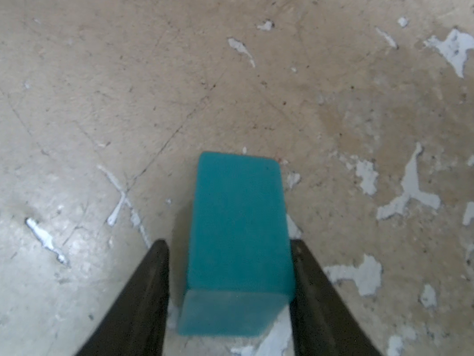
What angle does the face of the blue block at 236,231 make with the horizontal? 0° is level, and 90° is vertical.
39°
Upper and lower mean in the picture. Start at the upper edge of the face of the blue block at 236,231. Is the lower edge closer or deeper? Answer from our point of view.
closer
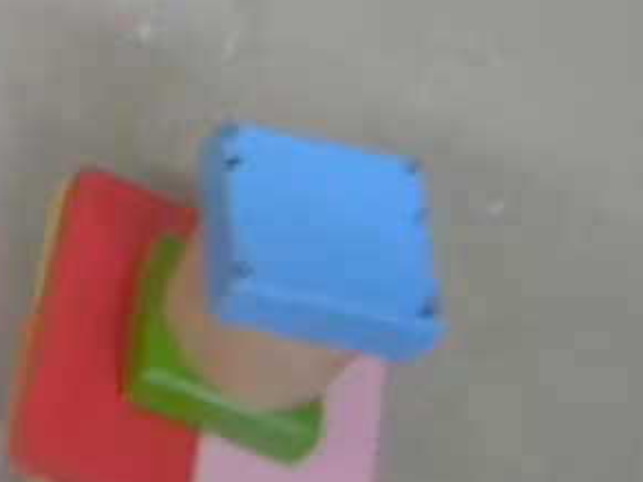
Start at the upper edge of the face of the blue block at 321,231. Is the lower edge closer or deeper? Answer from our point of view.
closer
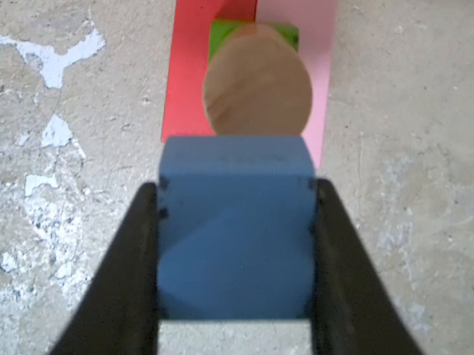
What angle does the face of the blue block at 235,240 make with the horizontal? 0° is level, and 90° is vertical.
3°
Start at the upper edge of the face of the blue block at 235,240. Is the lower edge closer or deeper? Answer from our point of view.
deeper
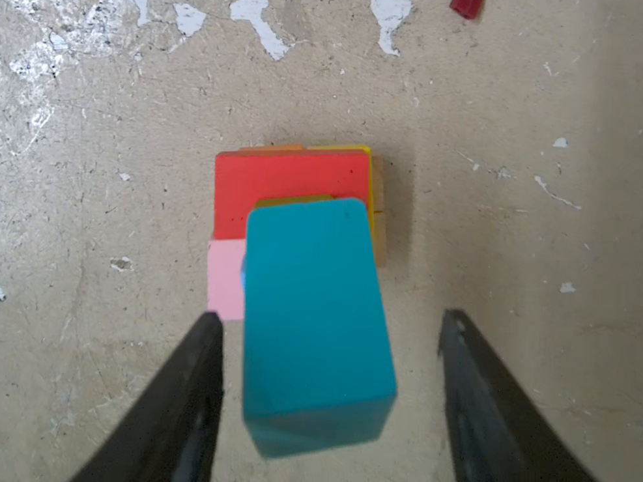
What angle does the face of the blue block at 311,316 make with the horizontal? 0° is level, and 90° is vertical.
46°
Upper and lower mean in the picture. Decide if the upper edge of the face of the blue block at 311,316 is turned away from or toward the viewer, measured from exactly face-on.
away
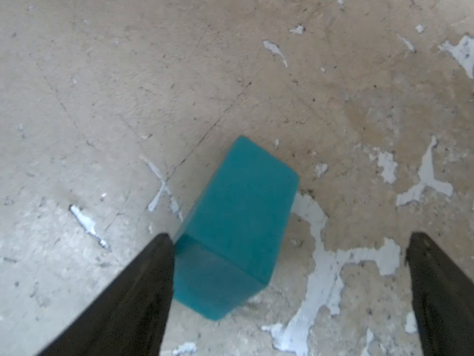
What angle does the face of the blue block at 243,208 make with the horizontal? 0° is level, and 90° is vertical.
39°
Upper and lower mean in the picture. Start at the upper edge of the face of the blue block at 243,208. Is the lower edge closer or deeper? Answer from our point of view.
closer
